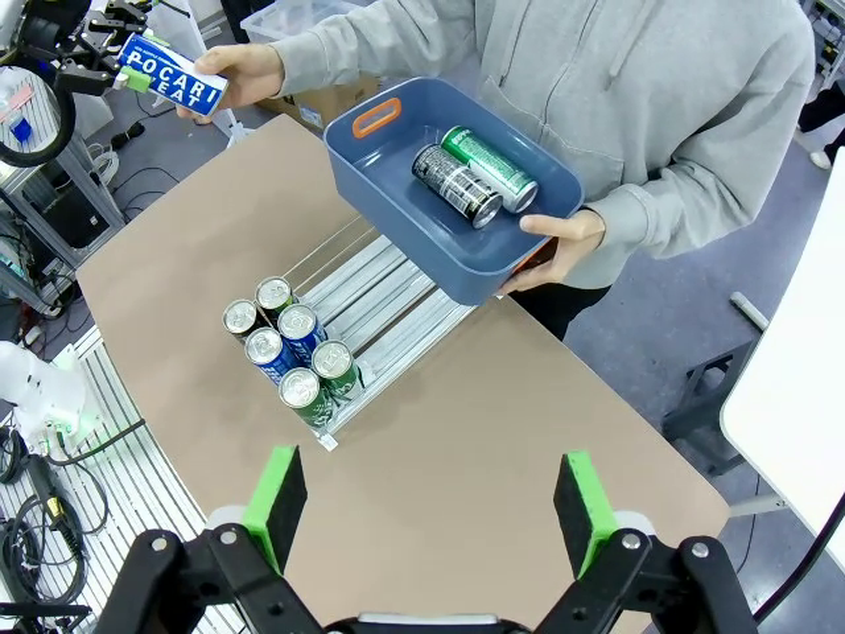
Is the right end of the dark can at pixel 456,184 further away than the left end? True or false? False
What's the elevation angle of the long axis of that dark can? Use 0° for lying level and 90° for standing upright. 3°
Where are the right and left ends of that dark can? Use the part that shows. 493,216 and 419,152
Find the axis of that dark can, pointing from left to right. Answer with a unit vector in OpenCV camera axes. (0.66, 0.69, -0.29)
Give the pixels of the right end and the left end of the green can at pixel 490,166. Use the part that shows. 532,202 and 448,131
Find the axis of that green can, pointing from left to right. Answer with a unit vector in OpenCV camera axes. (0.67, 0.70, -0.24)
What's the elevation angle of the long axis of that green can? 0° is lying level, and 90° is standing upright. 6°
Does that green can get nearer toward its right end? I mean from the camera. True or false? True
